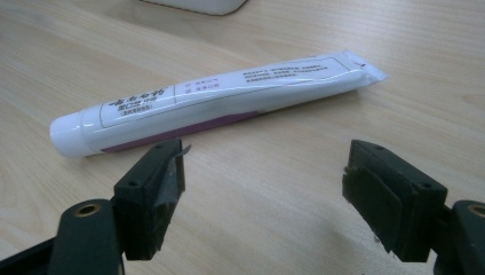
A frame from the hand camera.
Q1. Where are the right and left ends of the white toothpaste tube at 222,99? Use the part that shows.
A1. 383,59 and 52,142

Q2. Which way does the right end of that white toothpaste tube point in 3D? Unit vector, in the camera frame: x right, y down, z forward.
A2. (0.97, -0.25, 0.04)

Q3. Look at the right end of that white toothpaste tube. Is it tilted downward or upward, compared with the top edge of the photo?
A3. up

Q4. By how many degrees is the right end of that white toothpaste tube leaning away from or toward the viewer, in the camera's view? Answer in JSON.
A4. {"direction": "none", "degrees": 0}

